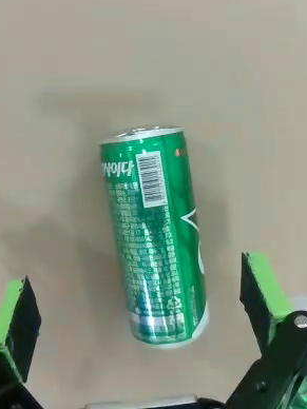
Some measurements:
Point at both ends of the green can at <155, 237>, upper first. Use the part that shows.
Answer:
<137, 128> and <171, 347>
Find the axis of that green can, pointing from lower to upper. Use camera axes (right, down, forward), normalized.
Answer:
[-0.15, -0.96, -0.23]
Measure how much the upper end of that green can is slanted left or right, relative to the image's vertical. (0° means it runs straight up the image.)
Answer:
9° left.
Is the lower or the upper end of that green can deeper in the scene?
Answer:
Lower.
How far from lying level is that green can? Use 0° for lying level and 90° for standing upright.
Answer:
1°.
